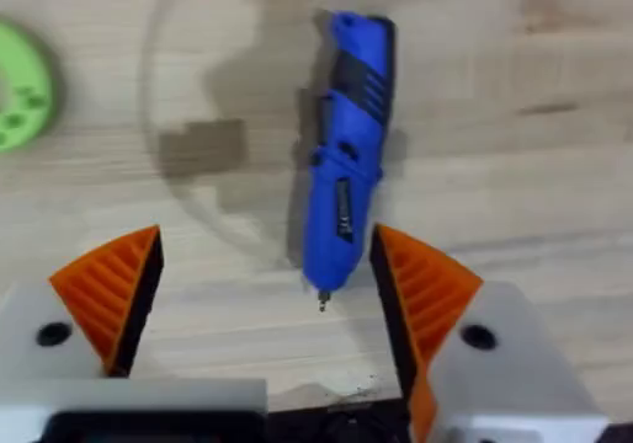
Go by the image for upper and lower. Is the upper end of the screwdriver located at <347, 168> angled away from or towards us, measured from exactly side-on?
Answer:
Towards.
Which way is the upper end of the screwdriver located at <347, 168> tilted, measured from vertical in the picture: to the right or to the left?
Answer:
Right.
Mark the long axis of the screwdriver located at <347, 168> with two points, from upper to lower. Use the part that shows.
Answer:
<371, 14> and <325, 311>
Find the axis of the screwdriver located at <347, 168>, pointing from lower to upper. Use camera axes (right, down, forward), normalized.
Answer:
x=0.14, y=-0.95, z=-0.27
